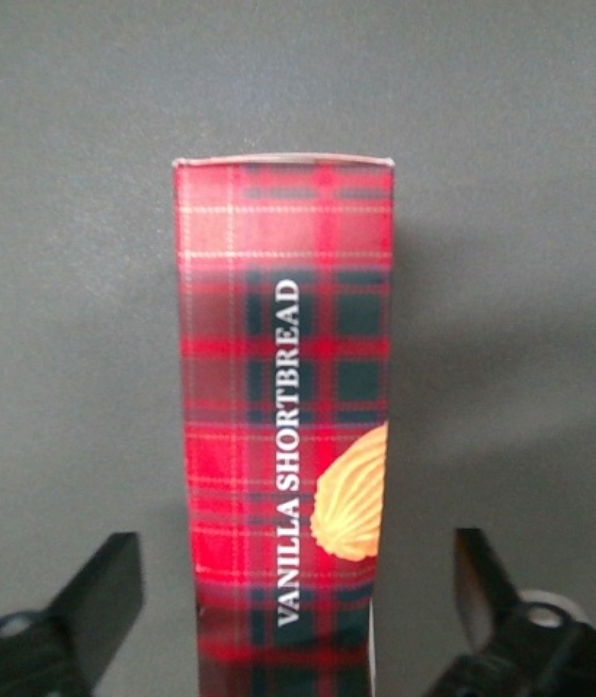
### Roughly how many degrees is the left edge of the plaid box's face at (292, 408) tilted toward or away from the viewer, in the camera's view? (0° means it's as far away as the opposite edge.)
3 degrees away

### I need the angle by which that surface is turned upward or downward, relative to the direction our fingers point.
0 degrees

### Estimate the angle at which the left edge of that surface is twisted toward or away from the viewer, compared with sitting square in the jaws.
1 degree toward

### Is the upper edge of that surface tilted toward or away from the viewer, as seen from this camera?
toward

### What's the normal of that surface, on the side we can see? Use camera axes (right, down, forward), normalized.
[-0.05, 0.15, -0.99]

